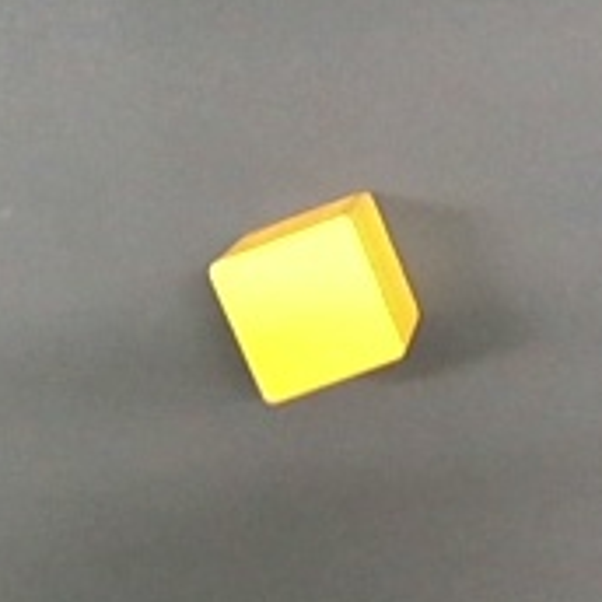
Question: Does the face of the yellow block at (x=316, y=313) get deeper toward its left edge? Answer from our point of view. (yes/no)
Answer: yes

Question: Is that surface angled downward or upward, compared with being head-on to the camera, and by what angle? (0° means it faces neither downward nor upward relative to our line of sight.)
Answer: downward by 12°

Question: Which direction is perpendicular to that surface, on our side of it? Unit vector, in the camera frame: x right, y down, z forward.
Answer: x=-0.18, y=0.19, z=-0.97

